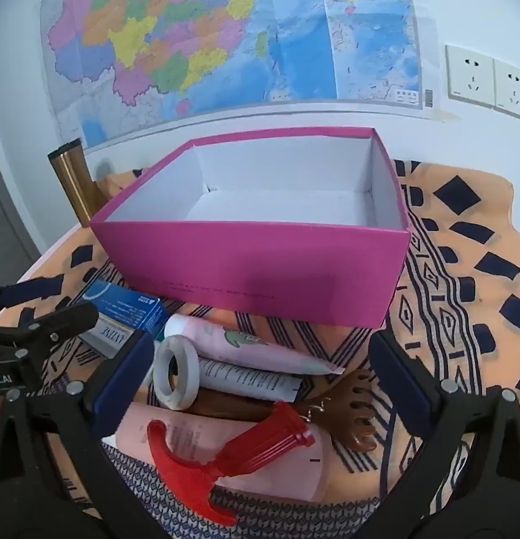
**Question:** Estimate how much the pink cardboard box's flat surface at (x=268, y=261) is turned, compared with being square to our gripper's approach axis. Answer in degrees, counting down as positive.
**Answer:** 31

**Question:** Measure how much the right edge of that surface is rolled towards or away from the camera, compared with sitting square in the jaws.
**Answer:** towards by 17 degrees

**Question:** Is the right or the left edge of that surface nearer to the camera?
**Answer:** right

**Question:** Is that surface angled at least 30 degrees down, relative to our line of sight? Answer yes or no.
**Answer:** yes

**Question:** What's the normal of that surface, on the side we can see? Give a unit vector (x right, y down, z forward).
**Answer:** x=-0.29, y=0.70, z=-0.65

